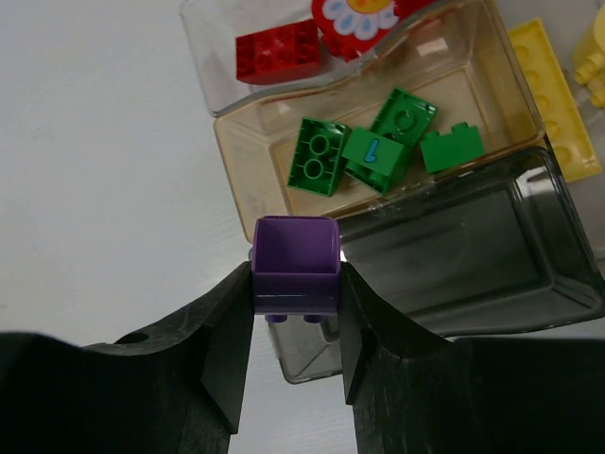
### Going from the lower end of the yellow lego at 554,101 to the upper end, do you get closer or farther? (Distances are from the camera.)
Farther.

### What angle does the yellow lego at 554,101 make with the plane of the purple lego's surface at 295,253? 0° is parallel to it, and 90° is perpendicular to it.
9°.

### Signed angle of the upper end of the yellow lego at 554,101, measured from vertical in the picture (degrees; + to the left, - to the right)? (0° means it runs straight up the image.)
22

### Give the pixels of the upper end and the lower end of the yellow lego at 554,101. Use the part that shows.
522,23 and 585,177

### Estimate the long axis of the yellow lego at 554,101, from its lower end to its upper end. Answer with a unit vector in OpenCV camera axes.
[-0.31, -0.95, 0.09]

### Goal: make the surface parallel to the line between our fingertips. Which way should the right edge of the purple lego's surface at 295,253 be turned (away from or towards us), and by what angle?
Turn it towards us by 4°.

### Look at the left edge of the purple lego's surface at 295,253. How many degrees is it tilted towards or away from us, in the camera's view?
Towards by 1°.

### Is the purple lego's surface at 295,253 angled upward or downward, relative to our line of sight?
Up.

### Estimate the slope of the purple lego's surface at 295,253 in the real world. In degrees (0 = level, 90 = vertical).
27°.

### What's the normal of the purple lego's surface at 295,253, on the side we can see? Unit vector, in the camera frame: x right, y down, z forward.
[0.03, -0.27, -0.96]

